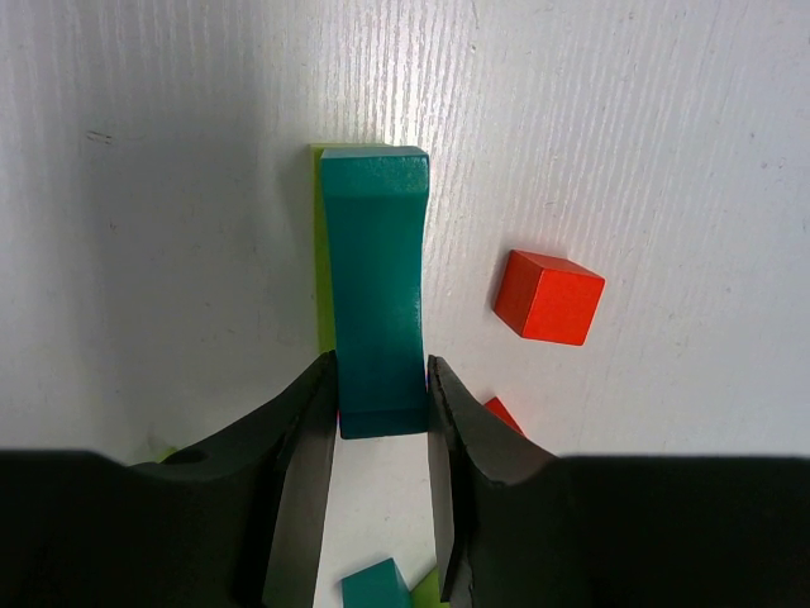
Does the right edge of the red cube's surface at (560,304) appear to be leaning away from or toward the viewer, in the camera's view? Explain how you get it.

Normal (right, down, forward): [0.17, 0.33, -0.93]
Result: Away from the viewer

